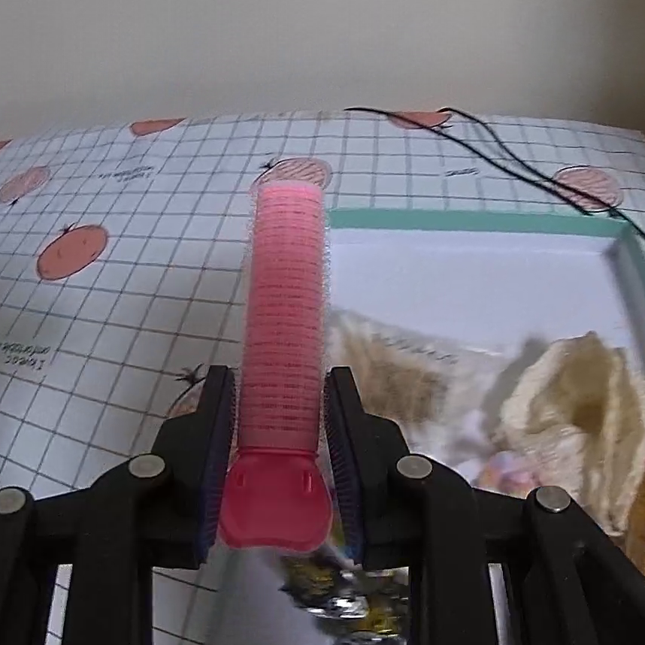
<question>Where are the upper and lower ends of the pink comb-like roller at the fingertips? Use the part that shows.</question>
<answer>x=289, y=181 and x=275, y=550</answer>
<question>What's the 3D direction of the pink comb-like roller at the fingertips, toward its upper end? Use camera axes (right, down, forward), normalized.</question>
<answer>[0.00, -0.94, 0.35]</answer>
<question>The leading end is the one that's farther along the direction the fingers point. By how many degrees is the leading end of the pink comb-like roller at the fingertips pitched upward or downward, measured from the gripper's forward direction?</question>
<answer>Upward by 47 deg</answer>
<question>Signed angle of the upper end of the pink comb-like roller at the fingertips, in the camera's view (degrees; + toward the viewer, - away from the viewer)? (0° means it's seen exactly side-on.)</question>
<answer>-17</answer>
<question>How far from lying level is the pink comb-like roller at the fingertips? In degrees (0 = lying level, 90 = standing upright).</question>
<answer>16 deg</answer>
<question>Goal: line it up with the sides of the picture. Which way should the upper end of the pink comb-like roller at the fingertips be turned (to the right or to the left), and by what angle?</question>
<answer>Turn it to the left by 2 deg</answer>
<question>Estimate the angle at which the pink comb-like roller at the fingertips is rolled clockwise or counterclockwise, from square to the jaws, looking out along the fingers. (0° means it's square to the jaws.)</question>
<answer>Clockwise by 3 deg</answer>
